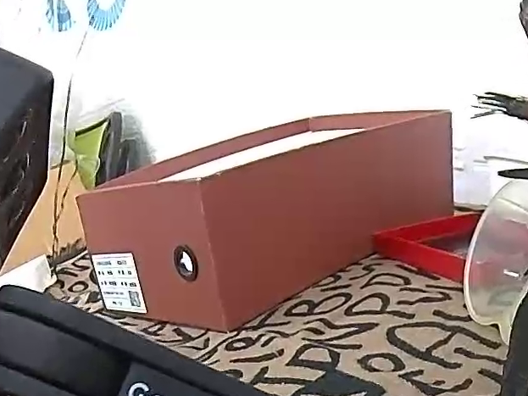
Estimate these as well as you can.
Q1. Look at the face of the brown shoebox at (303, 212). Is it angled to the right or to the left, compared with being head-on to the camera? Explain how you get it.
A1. Normal (right, down, forward): [0.67, 0.04, -0.74]
Result: right

